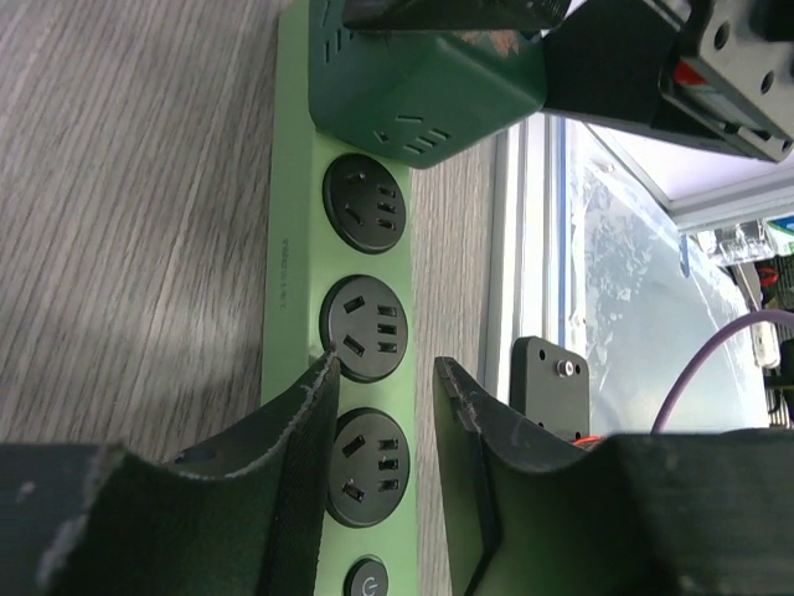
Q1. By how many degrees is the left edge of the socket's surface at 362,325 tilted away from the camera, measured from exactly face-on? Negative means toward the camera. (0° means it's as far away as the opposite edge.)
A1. -38

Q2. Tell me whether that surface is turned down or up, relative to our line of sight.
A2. up

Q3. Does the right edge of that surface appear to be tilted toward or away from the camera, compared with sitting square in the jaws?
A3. away from the camera

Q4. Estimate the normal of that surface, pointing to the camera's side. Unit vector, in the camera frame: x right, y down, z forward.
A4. (0.66, -0.16, -0.73)

